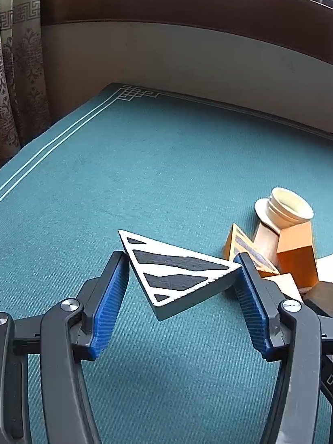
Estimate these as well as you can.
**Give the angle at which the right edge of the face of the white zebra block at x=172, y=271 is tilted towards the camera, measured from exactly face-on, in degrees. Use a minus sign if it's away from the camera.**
-2

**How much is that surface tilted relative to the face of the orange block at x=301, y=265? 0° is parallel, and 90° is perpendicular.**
66 deg.

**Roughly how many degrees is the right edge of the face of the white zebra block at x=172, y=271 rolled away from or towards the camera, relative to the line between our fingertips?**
3 deg away from the camera.

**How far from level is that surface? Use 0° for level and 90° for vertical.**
5 deg.

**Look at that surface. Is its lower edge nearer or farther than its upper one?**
Nearer.

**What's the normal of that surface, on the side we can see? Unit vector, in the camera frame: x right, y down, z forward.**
[0.02, -0.61, -0.79]

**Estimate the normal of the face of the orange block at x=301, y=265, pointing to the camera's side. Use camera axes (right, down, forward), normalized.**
[-0.45, 0.38, -0.81]

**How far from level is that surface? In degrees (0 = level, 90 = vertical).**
71 deg.

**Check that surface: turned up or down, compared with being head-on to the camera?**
Down.

